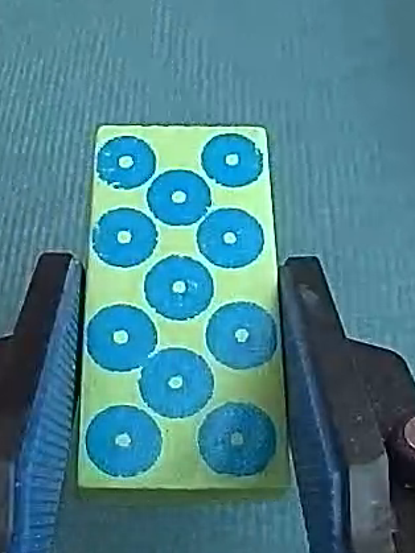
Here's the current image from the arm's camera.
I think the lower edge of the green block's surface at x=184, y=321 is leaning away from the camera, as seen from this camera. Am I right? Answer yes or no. no
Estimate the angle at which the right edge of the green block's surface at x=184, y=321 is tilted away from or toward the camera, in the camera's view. toward by 1 deg
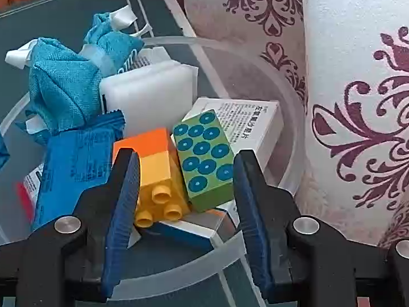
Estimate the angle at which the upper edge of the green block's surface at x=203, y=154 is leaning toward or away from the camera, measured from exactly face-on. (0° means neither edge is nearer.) away by 36 deg
